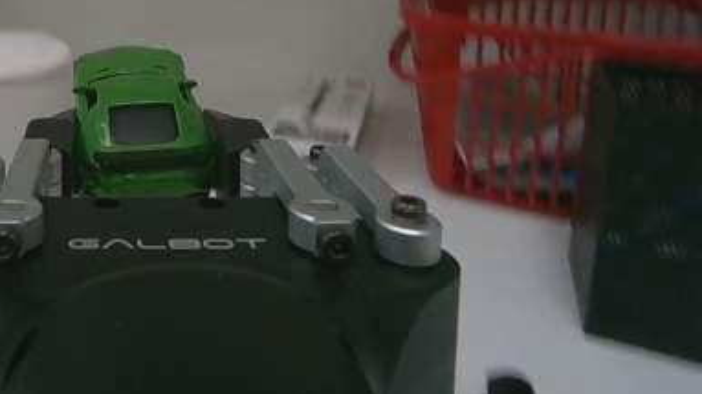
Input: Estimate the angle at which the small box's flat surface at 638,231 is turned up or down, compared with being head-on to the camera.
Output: 27° down.
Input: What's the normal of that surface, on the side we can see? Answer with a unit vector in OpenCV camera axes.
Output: [-0.19, 0.43, -0.88]
